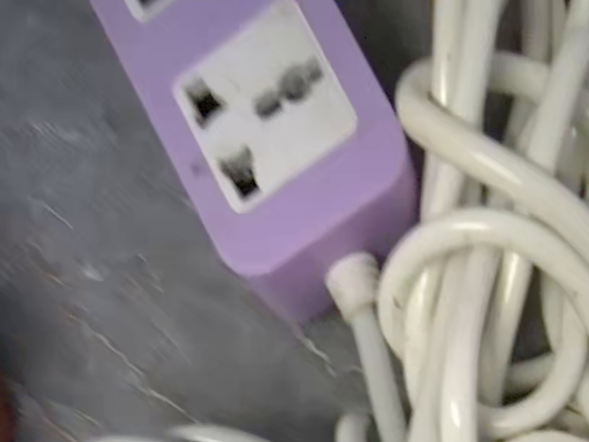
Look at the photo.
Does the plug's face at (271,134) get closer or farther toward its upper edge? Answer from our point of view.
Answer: farther
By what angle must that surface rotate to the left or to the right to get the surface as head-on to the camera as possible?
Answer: turn it right by 15 degrees
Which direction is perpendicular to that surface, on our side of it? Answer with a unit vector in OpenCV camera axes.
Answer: [-0.21, -0.38, -0.90]
